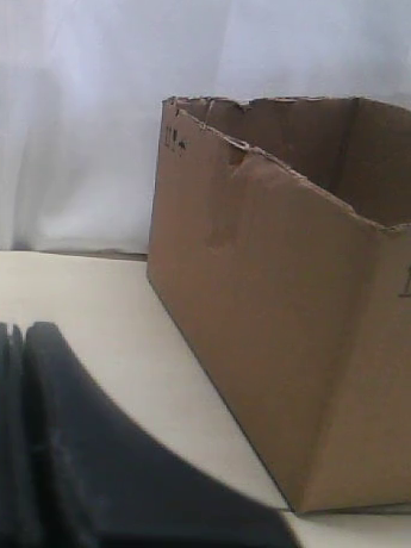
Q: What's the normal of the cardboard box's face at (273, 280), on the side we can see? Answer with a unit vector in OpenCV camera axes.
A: [-0.92, 0.07, -0.39]
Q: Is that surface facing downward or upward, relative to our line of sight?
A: downward
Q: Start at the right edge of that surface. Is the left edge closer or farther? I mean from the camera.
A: farther
